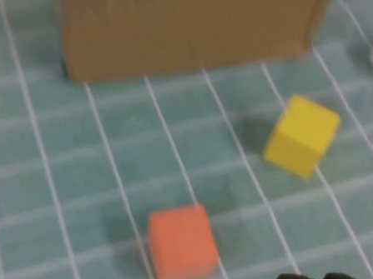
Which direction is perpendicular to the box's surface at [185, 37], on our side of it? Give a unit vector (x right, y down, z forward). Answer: (0.20, 0.81, -0.55)
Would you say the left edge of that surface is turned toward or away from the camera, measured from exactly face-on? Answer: toward the camera
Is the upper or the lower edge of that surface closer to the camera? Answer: the upper edge
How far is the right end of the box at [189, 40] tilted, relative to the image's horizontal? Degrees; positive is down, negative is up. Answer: -4
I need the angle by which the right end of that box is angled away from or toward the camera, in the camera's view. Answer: away from the camera by 16°
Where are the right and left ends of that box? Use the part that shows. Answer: [326, 29] and [61, 49]
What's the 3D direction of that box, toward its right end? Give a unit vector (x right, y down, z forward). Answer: (0.97, -0.08, 0.24)
